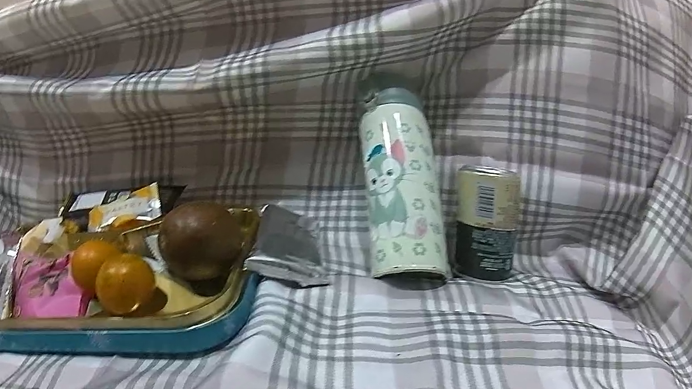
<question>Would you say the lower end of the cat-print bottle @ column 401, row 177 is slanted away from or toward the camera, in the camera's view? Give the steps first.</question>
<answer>Ends: lower column 407, row 283; upper column 388, row 73
Axis, upper to lower (right, down, forward): x=0.02, y=0.91, z=-0.41
Result: toward</answer>
